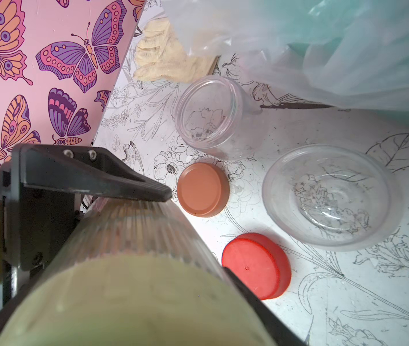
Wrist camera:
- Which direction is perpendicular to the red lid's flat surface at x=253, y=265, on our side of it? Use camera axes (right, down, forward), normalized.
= (-0.48, -0.13, -0.87)
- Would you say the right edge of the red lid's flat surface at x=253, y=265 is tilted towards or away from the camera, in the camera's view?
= towards
